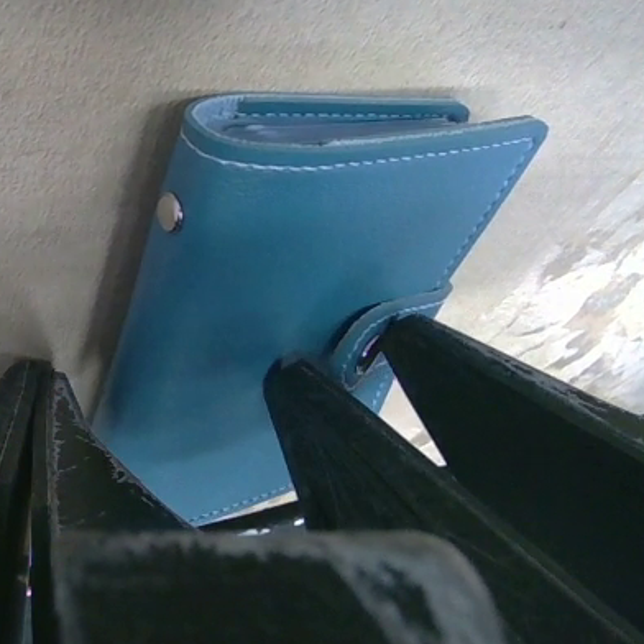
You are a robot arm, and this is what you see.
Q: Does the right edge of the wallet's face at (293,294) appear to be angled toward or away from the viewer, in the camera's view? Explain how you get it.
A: Normal (right, down, forward): (0.54, 0.65, -0.54)
Result: away from the viewer
